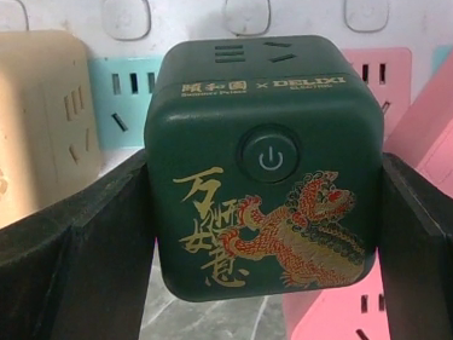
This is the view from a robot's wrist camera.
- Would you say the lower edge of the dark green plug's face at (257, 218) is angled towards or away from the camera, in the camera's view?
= Away.
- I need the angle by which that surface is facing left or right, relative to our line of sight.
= 3 degrees right.
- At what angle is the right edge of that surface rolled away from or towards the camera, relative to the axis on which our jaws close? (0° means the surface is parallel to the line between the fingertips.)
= 7 degrees away.
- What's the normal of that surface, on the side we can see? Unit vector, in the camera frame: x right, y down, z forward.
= (0.00, 0.42, -0.91)
